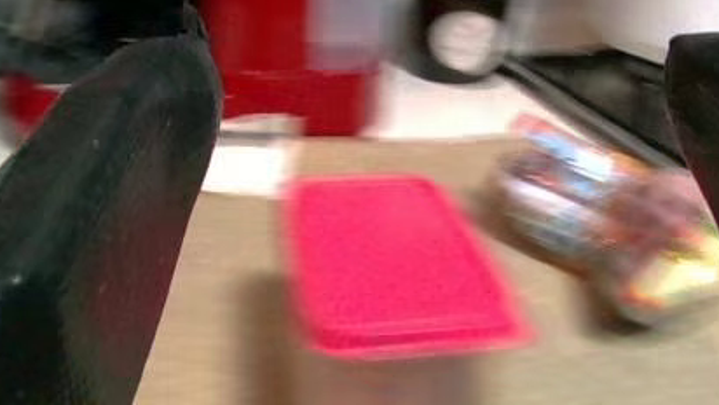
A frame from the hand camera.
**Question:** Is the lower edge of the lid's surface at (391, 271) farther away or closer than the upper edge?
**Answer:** closer

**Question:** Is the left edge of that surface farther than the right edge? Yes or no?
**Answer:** no

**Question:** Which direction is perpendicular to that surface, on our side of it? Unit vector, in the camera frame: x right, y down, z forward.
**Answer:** (0.07, -0.87, -0.49)

